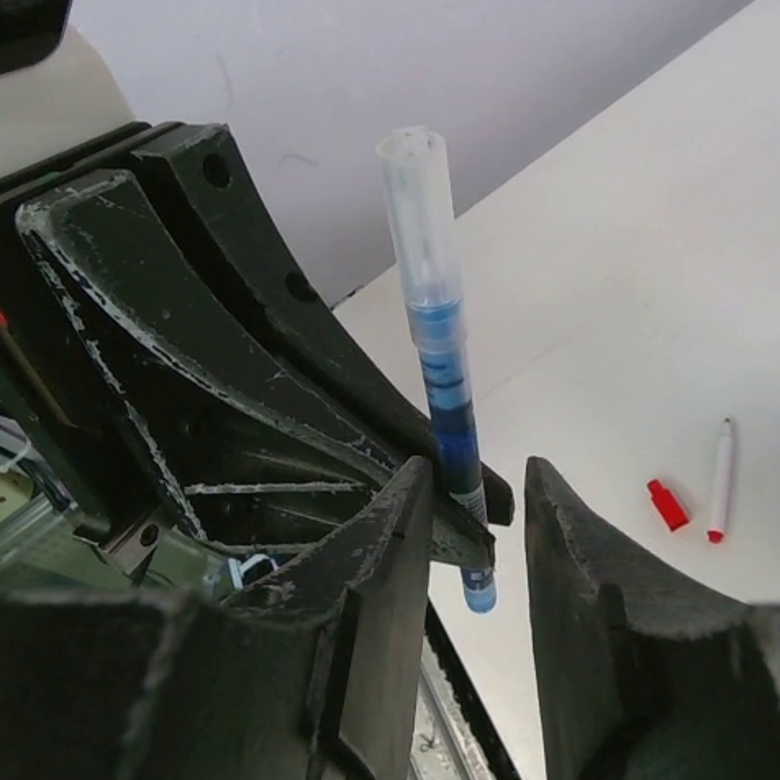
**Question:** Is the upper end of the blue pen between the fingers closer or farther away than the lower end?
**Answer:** closer

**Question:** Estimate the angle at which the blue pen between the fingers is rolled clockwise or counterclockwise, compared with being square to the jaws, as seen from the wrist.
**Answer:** 5° CCW

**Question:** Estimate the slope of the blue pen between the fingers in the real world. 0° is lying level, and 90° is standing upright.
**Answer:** 68°

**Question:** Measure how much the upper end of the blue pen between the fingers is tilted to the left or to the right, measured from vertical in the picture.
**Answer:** 8° left

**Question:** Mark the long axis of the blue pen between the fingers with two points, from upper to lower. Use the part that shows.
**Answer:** (410, 128) and (469, 527)

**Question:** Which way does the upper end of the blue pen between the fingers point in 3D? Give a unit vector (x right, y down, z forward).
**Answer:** [-0.17, -0.74, -0.65]

